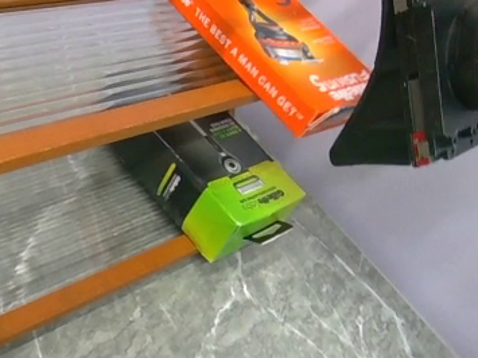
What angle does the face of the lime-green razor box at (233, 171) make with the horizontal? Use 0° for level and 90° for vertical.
0°
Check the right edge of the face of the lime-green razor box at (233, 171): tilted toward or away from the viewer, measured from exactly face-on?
away
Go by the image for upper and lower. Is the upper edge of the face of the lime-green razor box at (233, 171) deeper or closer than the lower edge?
deeper
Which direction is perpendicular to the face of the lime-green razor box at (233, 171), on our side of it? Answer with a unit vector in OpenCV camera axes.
[0.47, -0.66, -0.59]
